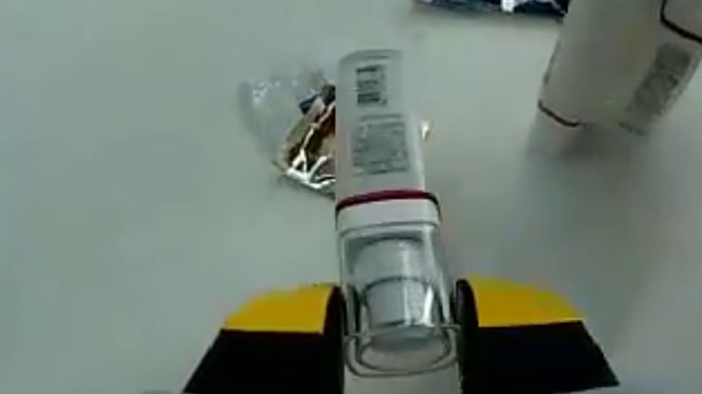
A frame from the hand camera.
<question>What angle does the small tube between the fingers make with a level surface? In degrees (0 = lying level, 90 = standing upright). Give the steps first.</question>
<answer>Ends: lower (x=406, y=374); upper (x=363, y=51)
Axis, upper to lower (right, down, forward): x=0.05, y=0.78, z=-0.63
Up: x=-0.10, y=-0.44, z=-0.89
Result: 12 degrees.</answer>
